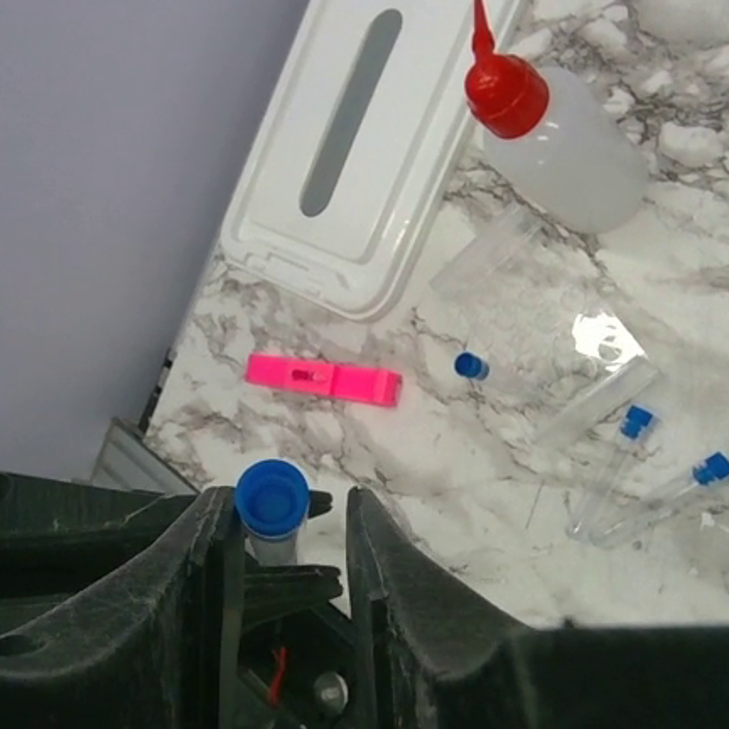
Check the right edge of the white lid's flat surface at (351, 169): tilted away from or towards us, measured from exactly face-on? Towards
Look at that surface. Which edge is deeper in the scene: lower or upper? Upper
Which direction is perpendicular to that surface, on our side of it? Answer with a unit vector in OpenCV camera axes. x=-0.61, y=-0.19, z=-0.77
